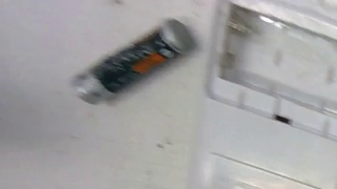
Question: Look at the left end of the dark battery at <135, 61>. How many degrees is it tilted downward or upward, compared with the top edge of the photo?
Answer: 33 degrees down.

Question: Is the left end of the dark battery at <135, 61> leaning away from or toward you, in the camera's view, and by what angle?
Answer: 30 degrees away.

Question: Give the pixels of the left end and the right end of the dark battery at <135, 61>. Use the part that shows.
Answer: <79, 97> and <187, 28>

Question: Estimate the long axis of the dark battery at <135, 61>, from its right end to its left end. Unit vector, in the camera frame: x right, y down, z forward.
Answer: x=-0.71, y=0.51, z=0.48

